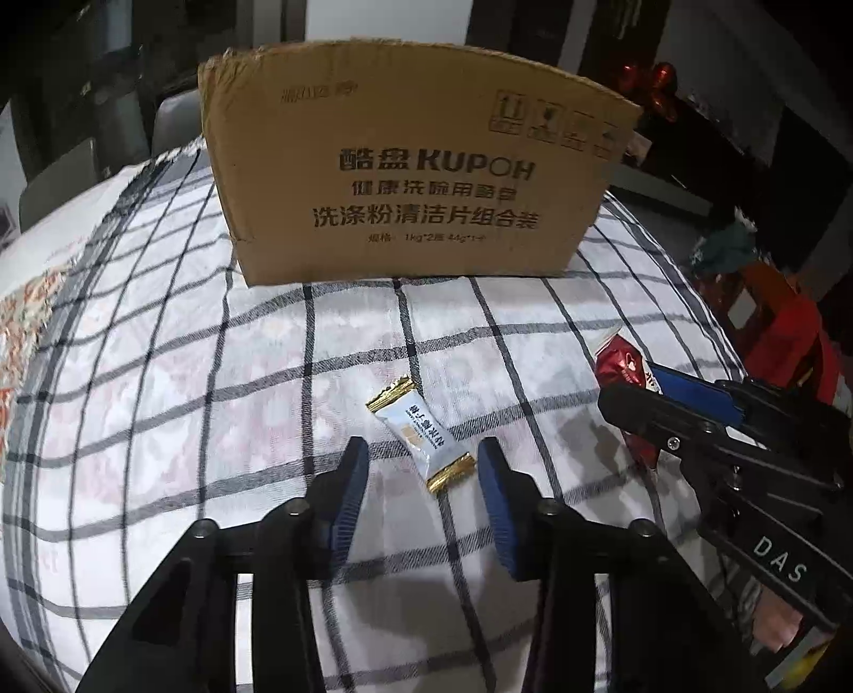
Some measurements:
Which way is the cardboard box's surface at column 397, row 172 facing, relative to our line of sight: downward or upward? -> Downward
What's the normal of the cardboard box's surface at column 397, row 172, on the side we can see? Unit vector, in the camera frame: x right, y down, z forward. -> (0.17, 0.83, -0.53)
